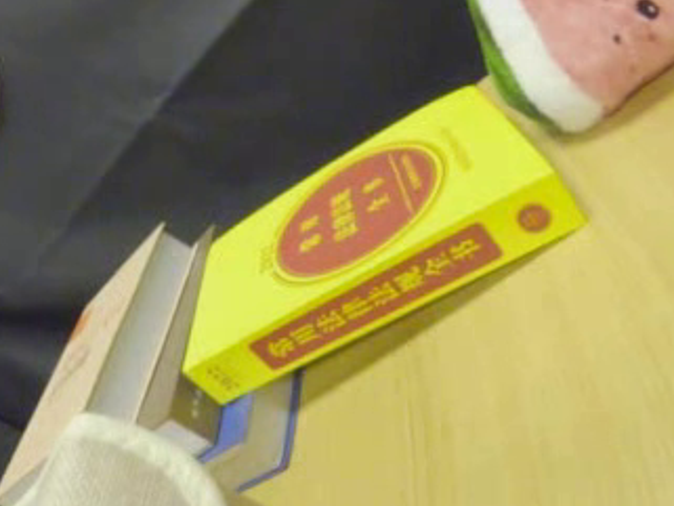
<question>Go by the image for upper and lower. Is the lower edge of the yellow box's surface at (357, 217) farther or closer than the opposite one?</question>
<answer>closer</answer>
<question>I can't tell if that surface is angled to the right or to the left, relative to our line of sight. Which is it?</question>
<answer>to the left</answer>
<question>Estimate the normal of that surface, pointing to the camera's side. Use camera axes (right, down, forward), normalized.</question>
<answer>x=-0.59, y=-0.67, z=-0.46</answer>
